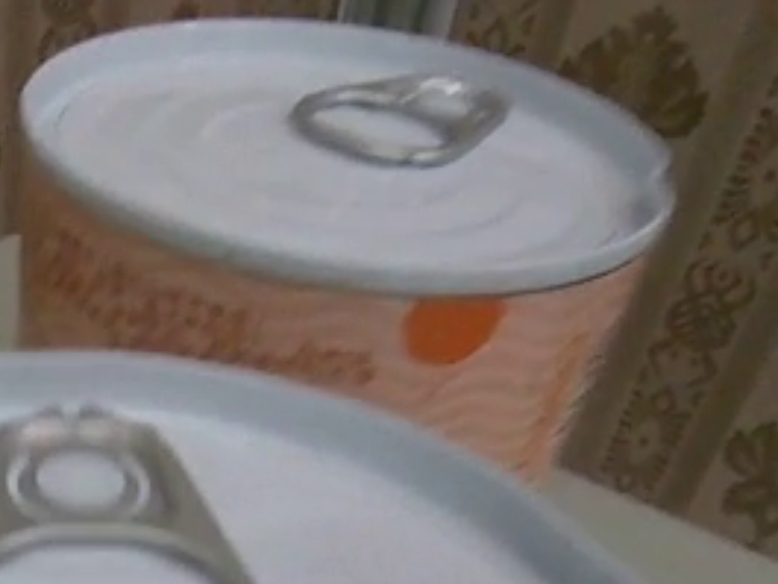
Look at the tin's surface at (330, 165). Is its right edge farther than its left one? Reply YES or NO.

YES

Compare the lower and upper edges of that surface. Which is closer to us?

lower

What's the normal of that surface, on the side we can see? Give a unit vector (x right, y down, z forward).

[0.23, -0.88, -0.41]

